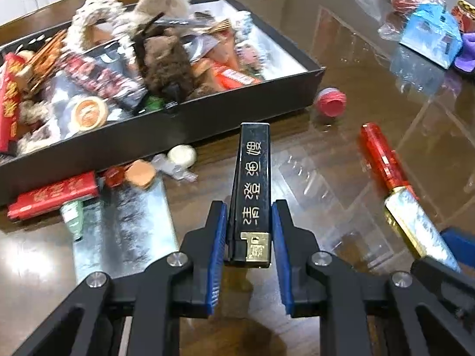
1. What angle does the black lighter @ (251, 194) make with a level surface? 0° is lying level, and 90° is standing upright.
3 degrees
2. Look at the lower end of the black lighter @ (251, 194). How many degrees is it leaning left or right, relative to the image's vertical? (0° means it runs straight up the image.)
Left by 2 degrees
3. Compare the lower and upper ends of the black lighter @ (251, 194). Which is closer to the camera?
Lower
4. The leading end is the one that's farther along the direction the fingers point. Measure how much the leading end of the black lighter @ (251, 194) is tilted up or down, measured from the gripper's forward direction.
Up by 37 degrees
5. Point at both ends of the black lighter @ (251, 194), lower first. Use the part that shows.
(248, 266) and (253, 122)
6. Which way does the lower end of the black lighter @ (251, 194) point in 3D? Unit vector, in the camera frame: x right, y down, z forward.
x=-0.06, y=0.87, z=-0.49
